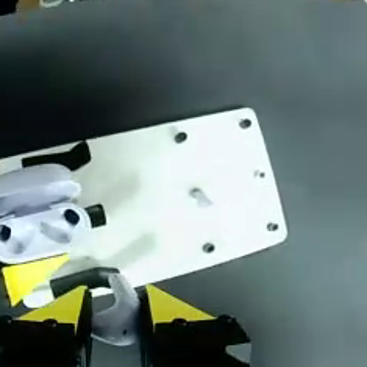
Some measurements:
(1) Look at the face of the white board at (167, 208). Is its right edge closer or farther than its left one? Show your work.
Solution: Normal (right, down, forward): (0.25, -0.12, -0.96)
Result: farther
